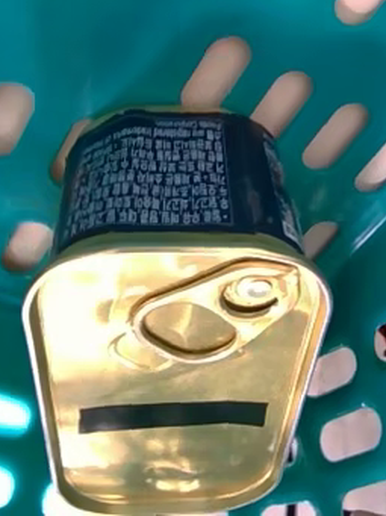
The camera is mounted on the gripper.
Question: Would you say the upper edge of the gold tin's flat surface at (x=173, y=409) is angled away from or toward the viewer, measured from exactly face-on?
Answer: Toward

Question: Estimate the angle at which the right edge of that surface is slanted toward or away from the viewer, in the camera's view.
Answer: 2° away

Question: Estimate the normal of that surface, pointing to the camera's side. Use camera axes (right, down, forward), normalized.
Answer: x=0.03, y=0.68, z=-0.74

